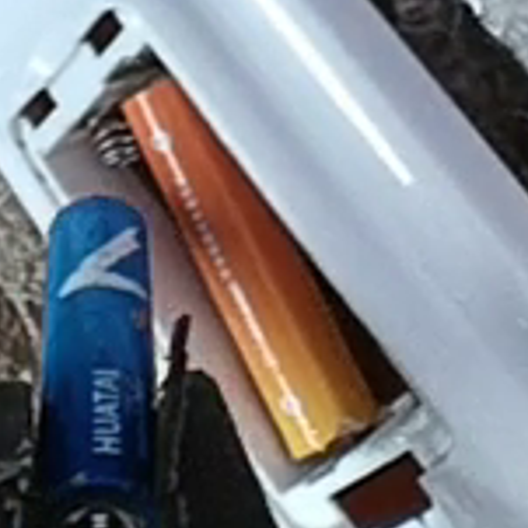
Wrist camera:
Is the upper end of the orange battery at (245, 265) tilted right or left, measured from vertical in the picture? left
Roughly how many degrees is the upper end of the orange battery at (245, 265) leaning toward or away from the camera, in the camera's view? toward by 2 deg
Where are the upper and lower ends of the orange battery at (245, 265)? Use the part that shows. (152, 85) and (340, 443)
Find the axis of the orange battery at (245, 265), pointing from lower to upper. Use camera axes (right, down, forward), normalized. (-0.46, -0.88, -0.04)
